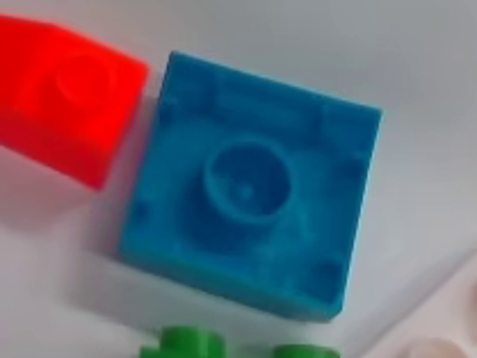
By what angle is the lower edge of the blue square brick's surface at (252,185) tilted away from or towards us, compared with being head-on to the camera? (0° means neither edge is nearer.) 17 deg towards us
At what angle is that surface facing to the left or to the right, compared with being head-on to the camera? 7 deg to the right
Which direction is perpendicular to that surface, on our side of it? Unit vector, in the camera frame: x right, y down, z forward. (0.11, -0.30, -0.95)
